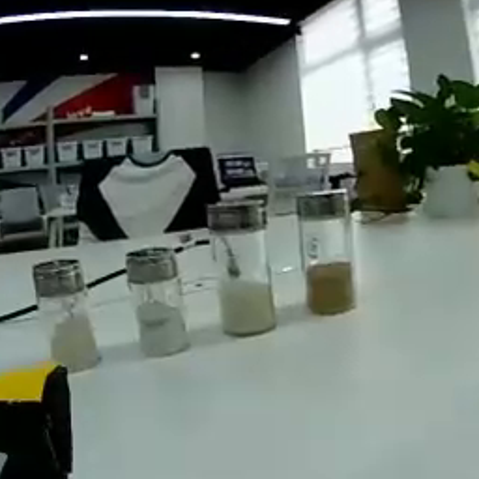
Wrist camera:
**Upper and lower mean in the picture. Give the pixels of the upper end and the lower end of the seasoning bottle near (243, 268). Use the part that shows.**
(236, 201) and (251, 334)

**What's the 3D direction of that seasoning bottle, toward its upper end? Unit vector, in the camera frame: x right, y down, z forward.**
x=-0.11, y=-0.98, z=-0.17

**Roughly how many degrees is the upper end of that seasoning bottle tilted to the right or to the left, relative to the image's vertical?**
left by 7°

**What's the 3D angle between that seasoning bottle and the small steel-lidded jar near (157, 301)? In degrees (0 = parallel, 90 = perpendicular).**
2°

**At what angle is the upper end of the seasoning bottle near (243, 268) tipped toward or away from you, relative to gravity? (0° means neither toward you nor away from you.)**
0°

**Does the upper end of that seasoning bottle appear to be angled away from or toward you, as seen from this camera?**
toward

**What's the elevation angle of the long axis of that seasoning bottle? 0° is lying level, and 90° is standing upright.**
89°

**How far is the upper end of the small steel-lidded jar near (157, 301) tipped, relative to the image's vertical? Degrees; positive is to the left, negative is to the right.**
11

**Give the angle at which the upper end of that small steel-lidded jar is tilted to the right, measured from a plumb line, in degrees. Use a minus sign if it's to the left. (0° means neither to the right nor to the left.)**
-1

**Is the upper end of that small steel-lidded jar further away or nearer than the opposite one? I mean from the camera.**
nearer

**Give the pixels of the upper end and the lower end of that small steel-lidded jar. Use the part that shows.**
(148, 248) and (169, 354)

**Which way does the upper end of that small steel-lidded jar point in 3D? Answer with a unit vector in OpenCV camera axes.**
x=-0.13, y=-0.98, z=-0.13

